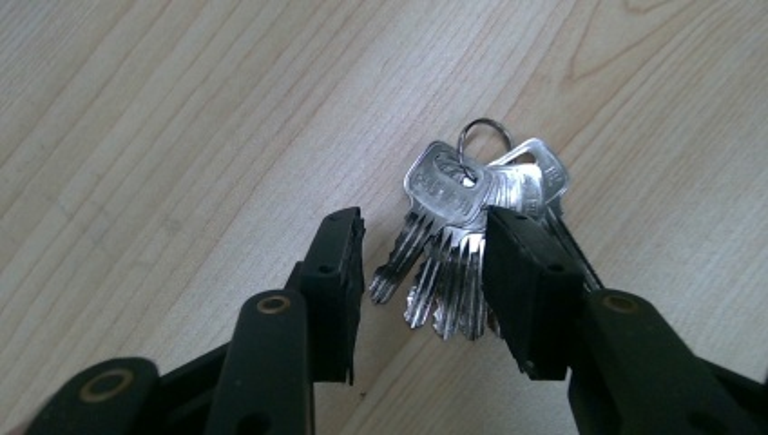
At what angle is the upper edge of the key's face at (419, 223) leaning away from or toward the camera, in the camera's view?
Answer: Away from the camera by 1°
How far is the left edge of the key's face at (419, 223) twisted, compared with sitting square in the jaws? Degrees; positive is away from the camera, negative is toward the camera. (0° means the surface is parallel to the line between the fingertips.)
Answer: 6
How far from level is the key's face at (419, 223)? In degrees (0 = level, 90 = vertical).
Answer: 3°
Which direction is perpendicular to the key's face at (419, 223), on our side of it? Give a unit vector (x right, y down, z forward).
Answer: (-0.11, -0.03, -0.99)
